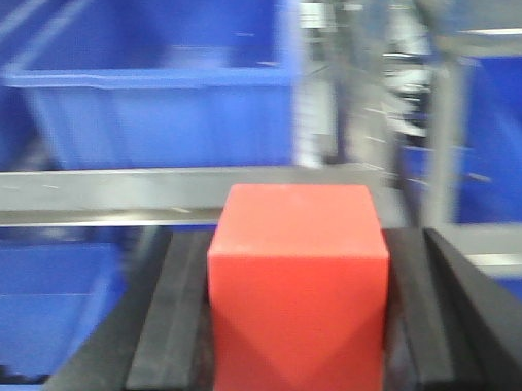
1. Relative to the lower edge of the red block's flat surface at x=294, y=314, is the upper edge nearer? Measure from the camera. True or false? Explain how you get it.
Normal (right, down, forward): x=-0.02, y=0.45, z=-0.89
Result: True.
